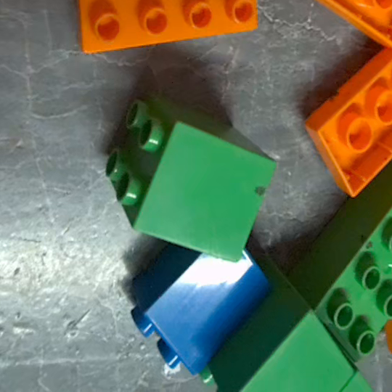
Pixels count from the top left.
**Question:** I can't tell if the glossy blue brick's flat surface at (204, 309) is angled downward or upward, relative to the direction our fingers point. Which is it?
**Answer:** Upward.

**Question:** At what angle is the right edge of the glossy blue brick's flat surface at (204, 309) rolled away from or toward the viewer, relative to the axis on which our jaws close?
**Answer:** 18 deg away from the viewer.

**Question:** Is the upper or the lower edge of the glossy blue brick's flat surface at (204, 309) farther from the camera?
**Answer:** The lower edge.

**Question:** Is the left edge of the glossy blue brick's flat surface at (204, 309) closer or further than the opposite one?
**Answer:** Closer.

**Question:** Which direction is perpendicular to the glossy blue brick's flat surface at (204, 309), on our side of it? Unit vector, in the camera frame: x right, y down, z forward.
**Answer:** [0.35, 0.43, -0.83]

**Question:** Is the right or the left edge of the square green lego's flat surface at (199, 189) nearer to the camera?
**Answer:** The left edge.

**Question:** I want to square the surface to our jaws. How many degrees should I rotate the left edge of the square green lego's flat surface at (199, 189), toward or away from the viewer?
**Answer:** Turn it 18 deg away from the viewer.

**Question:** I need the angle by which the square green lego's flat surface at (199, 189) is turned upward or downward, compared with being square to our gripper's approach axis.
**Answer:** 25 deg upward.

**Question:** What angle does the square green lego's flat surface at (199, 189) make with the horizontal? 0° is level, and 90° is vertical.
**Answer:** 1 deg.

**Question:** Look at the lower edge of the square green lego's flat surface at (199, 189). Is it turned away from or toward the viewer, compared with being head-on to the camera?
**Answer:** Away from the viewer.

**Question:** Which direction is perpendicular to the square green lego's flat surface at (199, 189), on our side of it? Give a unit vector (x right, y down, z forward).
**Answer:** [0.35, 0.42, -0.83]

